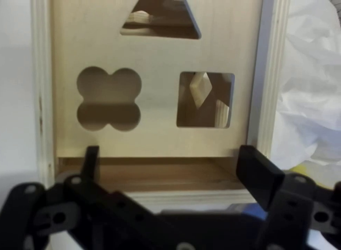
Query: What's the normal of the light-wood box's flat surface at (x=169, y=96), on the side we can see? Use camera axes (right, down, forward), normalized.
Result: [0.29, 0.18, -0.94]
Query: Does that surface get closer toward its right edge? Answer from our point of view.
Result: No.
